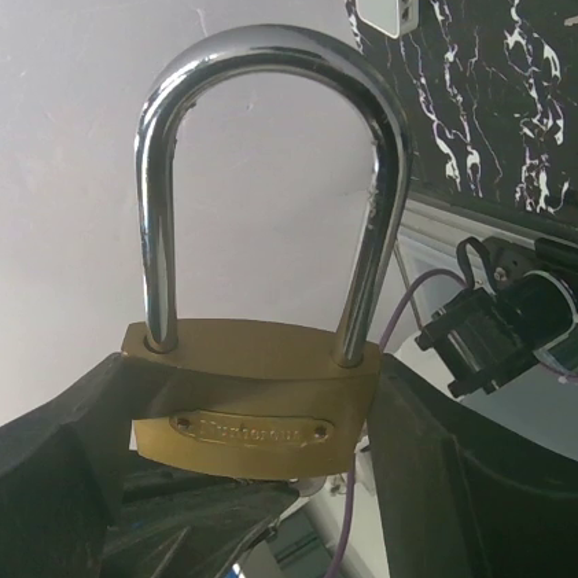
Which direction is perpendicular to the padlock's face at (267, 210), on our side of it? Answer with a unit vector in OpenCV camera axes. x=0.39, y=0.33, z=-0.86
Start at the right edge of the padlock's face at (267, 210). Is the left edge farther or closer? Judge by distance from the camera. closer
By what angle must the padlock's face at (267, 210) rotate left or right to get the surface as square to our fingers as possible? turn it 22° left
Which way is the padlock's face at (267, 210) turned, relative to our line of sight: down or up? down
